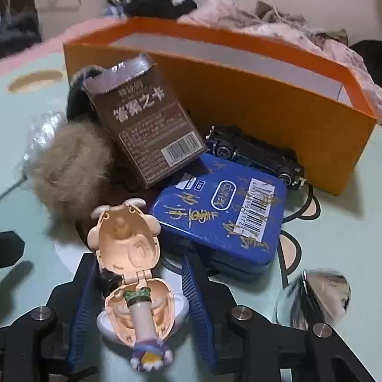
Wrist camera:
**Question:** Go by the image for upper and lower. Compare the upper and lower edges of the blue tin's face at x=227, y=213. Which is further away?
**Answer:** the upper edge

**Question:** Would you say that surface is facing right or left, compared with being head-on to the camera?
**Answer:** right

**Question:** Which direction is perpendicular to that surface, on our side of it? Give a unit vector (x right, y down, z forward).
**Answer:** [0.11, -0.69, -0.72]

